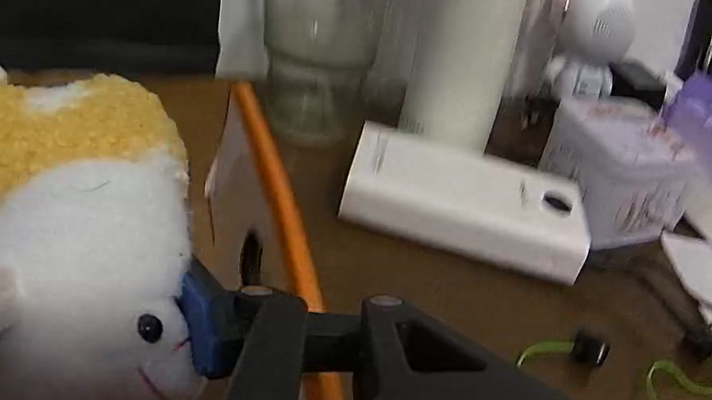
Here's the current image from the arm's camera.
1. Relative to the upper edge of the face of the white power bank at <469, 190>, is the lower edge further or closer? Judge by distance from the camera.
Closer.
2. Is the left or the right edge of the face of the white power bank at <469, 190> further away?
Right.
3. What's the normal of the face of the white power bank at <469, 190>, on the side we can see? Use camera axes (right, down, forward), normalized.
x=0.21, y=-0.75, z=-0.62
